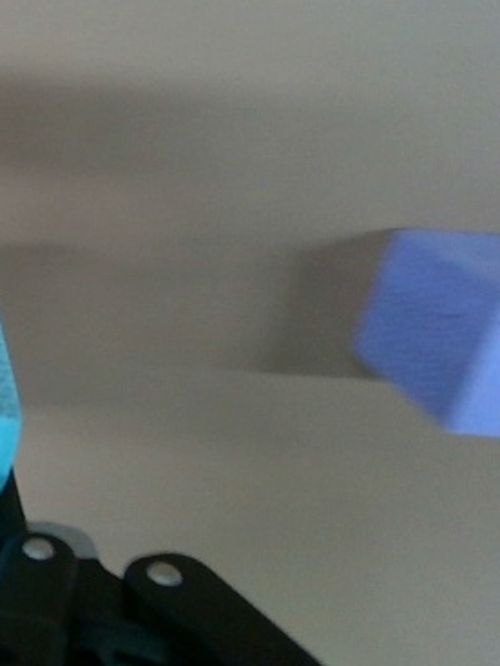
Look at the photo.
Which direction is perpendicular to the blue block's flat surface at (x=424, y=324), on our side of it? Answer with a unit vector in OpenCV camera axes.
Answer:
[-0.87, -0.02, -0.49]
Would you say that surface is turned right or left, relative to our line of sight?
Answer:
left
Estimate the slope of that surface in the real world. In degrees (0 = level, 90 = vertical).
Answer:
88°
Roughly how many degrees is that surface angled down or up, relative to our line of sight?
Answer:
1° up
